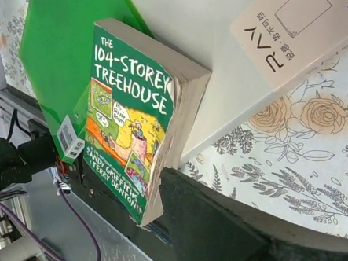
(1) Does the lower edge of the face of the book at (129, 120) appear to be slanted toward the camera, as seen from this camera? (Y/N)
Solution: N
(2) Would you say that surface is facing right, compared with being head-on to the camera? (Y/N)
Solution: N
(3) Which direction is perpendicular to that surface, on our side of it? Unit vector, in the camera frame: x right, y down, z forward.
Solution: [-0.70, 0.32, -0.64]
